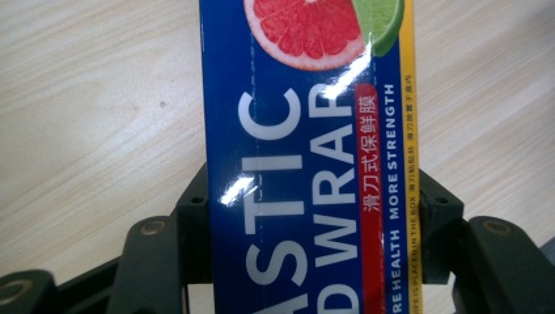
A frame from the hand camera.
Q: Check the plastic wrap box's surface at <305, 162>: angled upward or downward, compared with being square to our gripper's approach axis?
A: Up
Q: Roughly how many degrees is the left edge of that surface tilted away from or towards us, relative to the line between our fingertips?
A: 1 degree towards
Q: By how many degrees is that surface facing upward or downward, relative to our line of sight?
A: 3 degrees down
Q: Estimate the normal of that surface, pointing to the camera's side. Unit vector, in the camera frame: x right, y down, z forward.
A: x=0.02, y=0.03, z=-1.00
